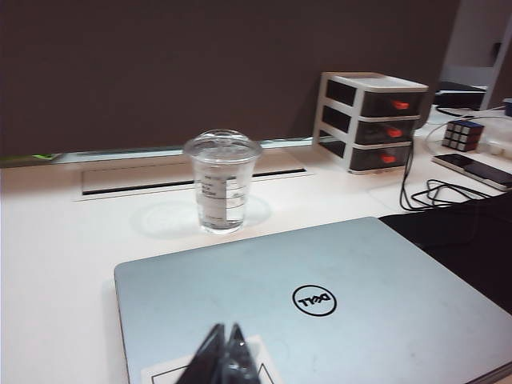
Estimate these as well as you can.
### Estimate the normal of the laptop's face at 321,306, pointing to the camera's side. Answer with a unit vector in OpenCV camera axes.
(0.07, -0.90, -0.43)

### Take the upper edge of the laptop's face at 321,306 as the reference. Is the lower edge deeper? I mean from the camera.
no

